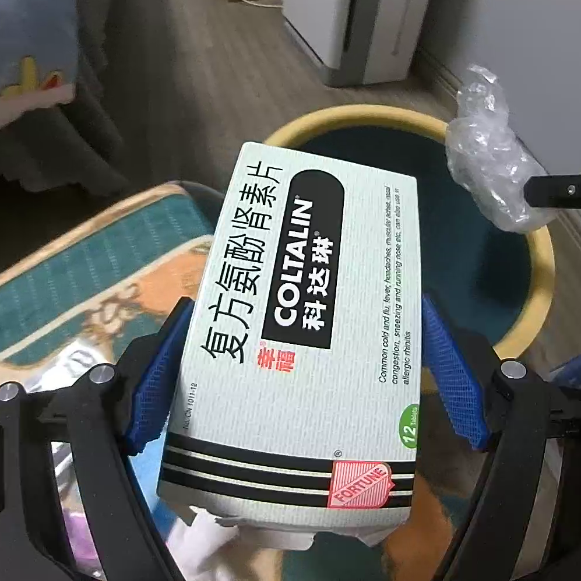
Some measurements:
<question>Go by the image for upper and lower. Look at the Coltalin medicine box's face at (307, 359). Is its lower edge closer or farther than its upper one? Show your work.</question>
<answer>Normal (right, down, forward): [0.09, -0.36, -0.93]
Result: closer</answer>
